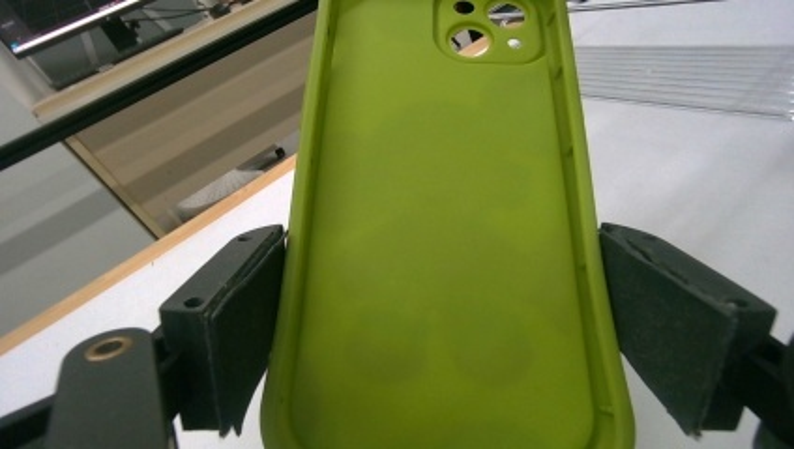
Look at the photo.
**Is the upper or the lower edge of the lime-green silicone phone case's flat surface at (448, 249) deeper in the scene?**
the upper edge

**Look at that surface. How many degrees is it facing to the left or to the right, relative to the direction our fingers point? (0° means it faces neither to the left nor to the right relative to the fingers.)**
to the left by 1°

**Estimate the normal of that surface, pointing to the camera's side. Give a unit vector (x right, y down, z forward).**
(-0.02, -0.35, -0.94)

